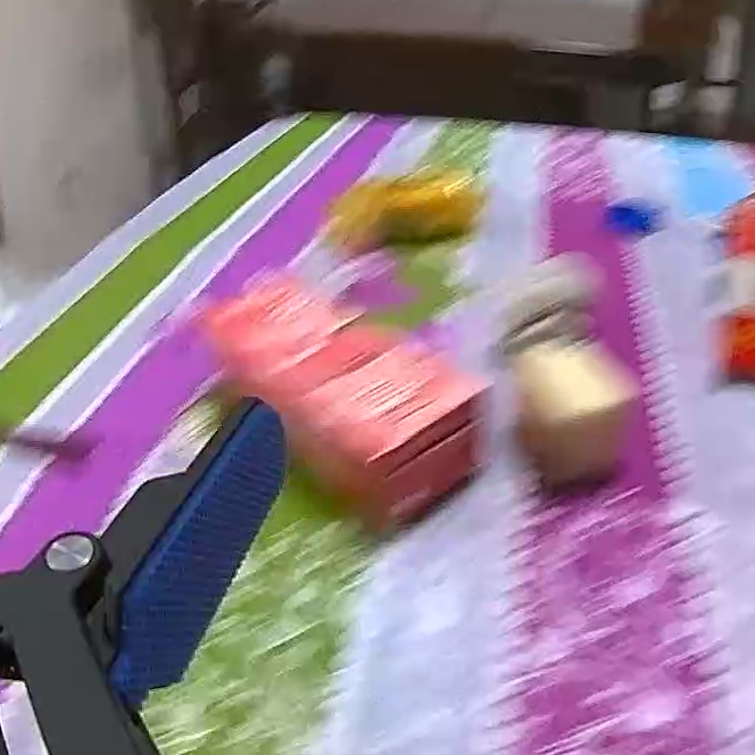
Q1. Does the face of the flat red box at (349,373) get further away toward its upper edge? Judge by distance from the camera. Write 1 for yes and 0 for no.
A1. 1

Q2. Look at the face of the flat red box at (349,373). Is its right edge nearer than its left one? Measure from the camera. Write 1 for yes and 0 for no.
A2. 1

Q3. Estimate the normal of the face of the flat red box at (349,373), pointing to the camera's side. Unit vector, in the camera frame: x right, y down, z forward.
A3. [-0.10, -0.80, -0.59]

